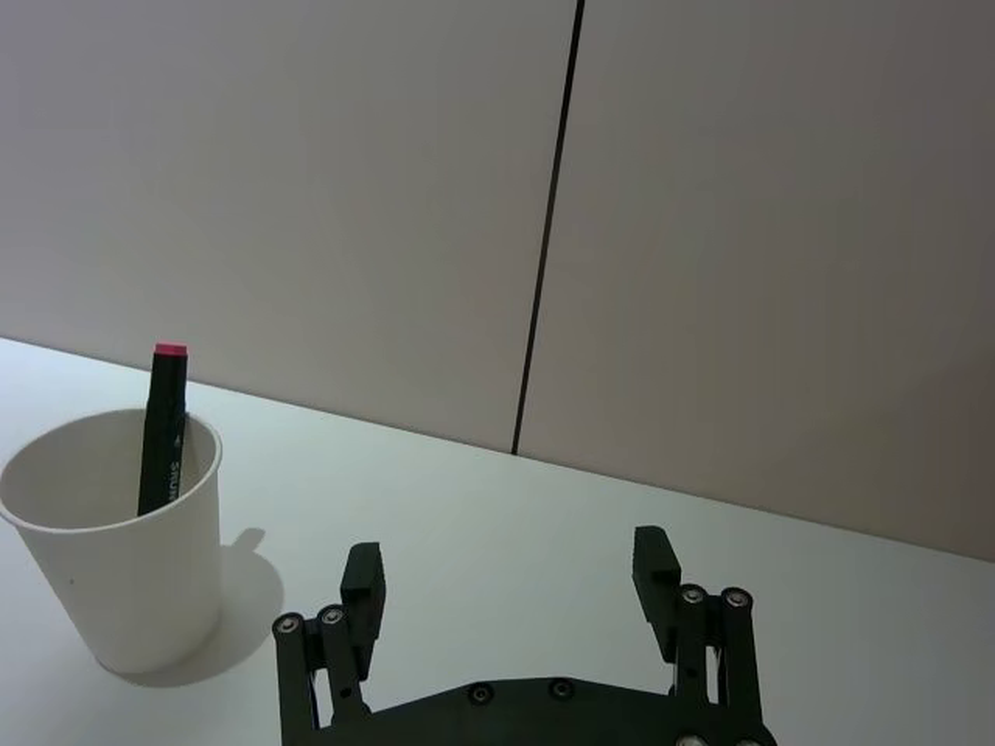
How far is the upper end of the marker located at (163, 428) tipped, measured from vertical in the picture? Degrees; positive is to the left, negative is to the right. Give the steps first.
Ends: upper (171, 343); lower (156, 515)
Result: -5
